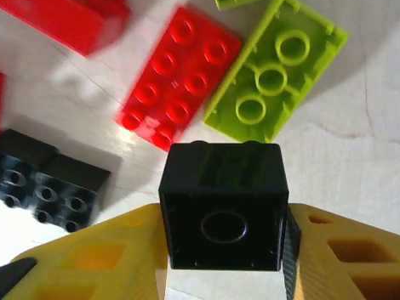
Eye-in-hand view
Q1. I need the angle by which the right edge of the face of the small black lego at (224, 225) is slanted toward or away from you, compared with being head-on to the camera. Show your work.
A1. Normal (right, down, forward): x=-0.08, y=0.52, z=-0.85
Result: toward by 2°

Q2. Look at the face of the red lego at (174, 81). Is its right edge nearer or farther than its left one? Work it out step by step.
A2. Normal (right, down, forward): x=-0.19, y=0.43, z=-0.88
Result: nearer

